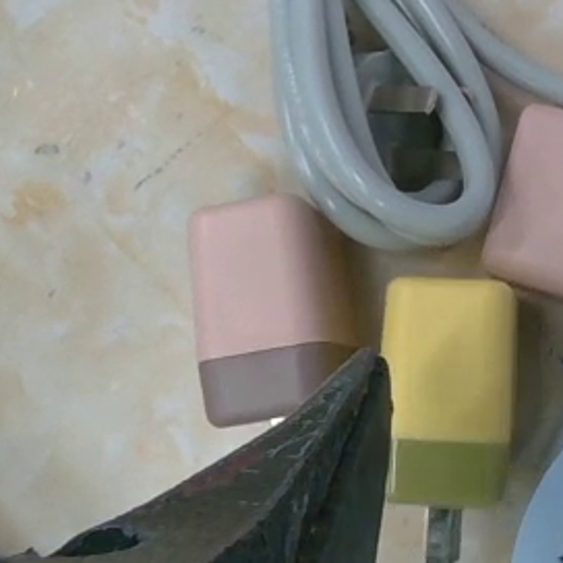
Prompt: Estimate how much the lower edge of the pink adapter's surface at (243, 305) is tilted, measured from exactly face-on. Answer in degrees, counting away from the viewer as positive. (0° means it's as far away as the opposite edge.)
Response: -6

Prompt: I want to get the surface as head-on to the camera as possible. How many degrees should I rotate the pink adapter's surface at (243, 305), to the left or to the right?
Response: Turn it to the right by 23 degrees.

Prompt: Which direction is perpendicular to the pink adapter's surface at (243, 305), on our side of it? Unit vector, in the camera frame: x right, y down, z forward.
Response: [-0.36, -0.13, -0.93]

